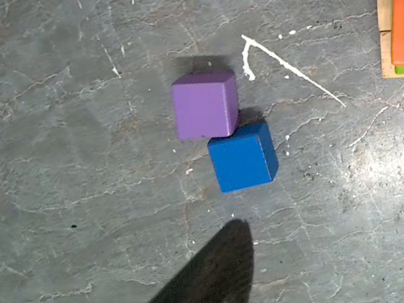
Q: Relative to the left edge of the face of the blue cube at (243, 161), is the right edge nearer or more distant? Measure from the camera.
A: nearer
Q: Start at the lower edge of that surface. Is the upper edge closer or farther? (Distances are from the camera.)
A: closer
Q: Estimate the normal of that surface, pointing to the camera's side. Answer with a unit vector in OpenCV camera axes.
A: x=-0.37, y=0.45, z=-0.81
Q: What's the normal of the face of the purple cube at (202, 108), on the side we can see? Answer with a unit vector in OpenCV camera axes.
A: x=-0.38, y=0.45, z=-0.81
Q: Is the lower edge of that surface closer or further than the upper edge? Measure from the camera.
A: further
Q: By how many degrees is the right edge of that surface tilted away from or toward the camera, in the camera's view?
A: toward by 25 degrees
